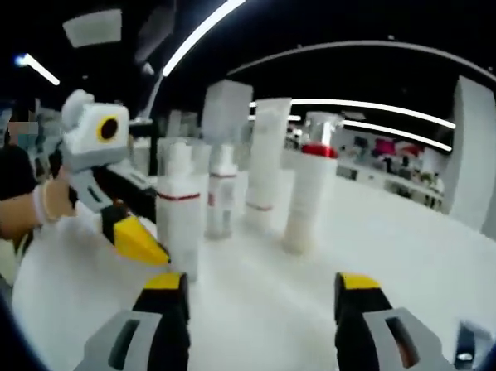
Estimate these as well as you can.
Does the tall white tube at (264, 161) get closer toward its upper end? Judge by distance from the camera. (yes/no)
Yes.

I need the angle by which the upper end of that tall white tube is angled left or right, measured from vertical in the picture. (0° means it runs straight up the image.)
7° right.

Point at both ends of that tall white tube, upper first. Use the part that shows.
(273, 96) and (256, 226)

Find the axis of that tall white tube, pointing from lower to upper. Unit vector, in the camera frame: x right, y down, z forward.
[0.09, -0.96, -0.28]

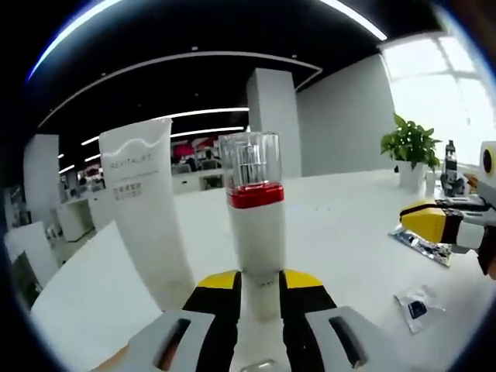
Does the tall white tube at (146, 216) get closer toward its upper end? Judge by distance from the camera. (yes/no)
Yes.

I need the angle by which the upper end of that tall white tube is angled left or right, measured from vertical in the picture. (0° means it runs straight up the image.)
12° left.

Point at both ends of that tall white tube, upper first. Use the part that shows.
(139, 120) and (179, 308)

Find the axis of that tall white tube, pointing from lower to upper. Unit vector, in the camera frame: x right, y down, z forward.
[-0.08, -0.99, -0.12]

